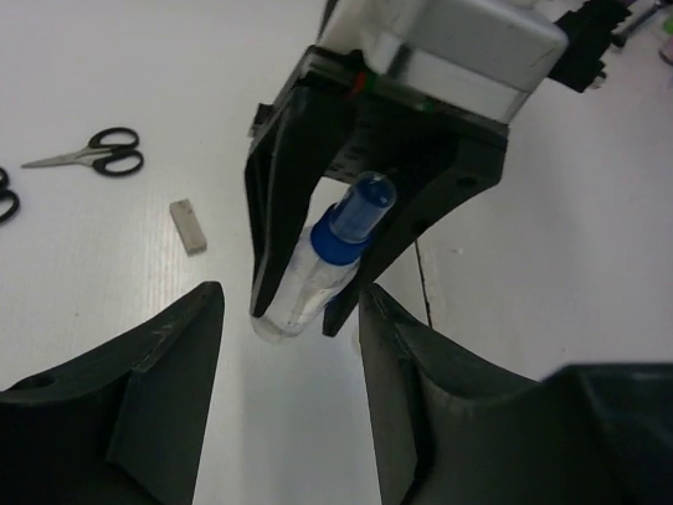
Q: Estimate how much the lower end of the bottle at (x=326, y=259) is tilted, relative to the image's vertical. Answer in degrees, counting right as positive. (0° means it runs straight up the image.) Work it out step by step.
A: Ends: lower (x=270, y=344); upper (x=381, y=174)
Result: -33
